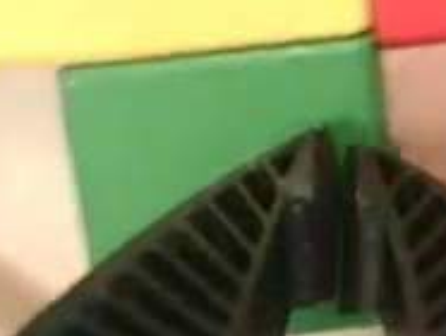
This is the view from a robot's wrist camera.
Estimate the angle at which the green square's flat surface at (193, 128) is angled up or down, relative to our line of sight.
23 deg down
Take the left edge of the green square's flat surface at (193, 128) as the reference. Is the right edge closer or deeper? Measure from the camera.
closer
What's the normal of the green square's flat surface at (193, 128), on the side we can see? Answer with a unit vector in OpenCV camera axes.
x=-0.14, y=0.42, z=-0.90
